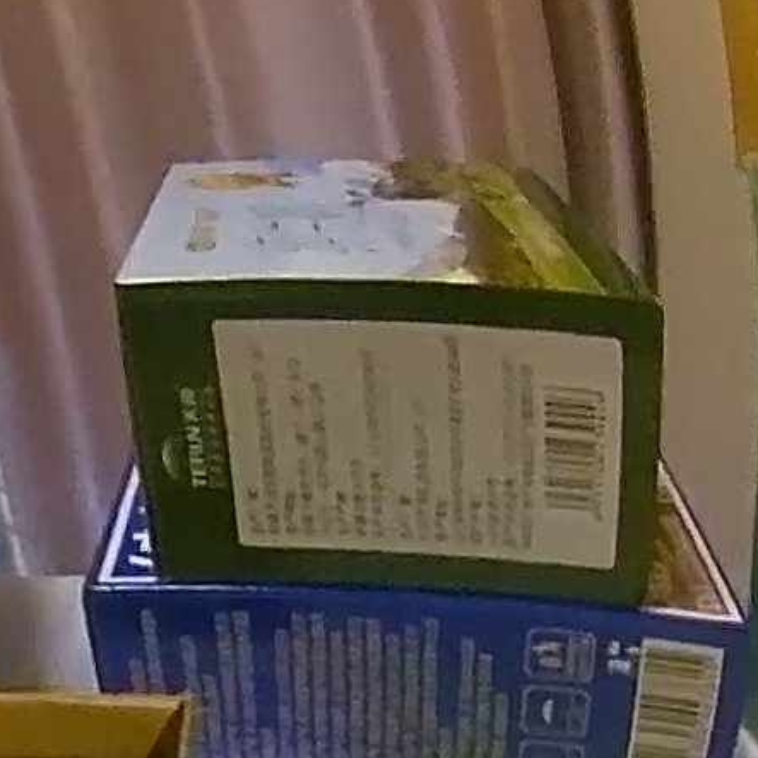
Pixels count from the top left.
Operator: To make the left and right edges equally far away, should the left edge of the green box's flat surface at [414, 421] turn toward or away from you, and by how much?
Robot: turn it 3° away from me
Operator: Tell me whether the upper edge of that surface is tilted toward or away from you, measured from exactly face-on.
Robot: toward
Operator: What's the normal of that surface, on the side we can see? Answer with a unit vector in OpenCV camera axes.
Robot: x=0.04, y=0.31, z=-0.95
